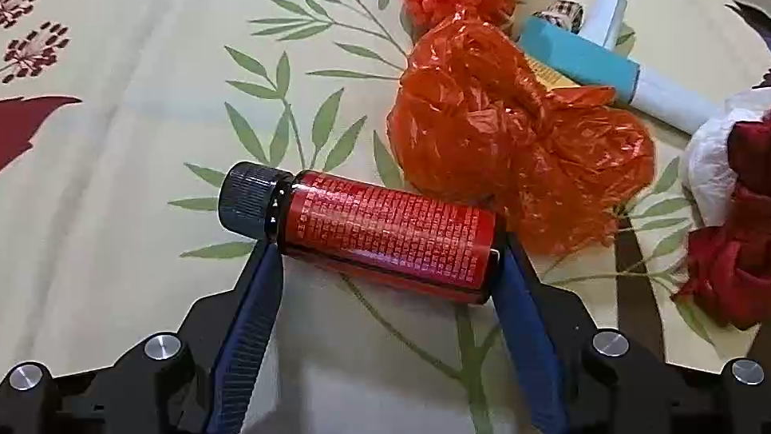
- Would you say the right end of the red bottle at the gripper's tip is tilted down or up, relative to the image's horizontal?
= Down
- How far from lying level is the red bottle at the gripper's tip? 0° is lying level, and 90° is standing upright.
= 3 degrees
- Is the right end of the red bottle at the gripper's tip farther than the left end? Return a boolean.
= False
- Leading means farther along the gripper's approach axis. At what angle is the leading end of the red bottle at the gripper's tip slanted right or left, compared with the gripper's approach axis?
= Left by 74 degrees
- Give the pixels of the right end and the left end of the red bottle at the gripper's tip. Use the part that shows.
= (499, 268) and (222, 185)
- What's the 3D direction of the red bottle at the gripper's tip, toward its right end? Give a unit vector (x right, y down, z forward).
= x=0.95, y=0.27, z=-0.16
